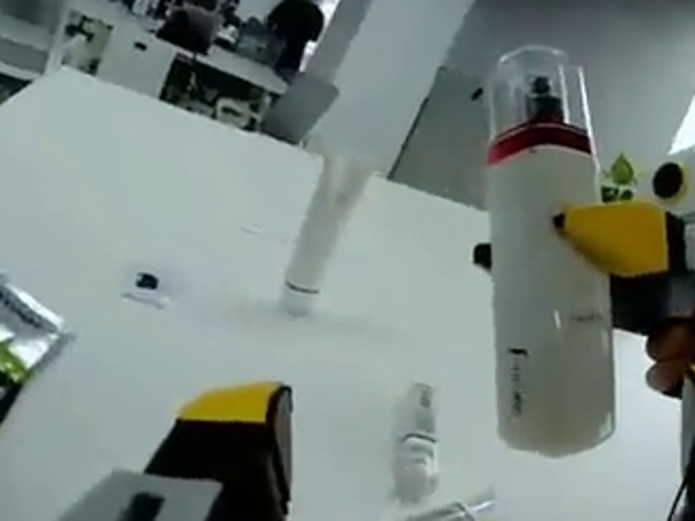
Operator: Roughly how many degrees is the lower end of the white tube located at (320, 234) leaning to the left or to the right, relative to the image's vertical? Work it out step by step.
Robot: Ends: lower (292, 311); upper (350, 158)
Result: 21 degrees left
